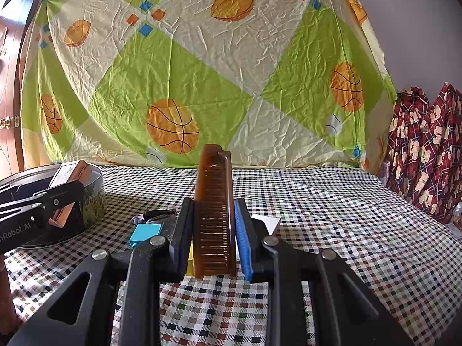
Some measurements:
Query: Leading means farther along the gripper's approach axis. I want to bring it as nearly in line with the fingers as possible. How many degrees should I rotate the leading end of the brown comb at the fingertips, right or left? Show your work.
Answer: Ends: upper (215, 144); lower (214, 279)
Axis, lower to upper (right, down, forward): [-0.04, -0.83, 0.55]
Fingers: [-0.09, -0.35, 0.93]
Result: turn it 1° left
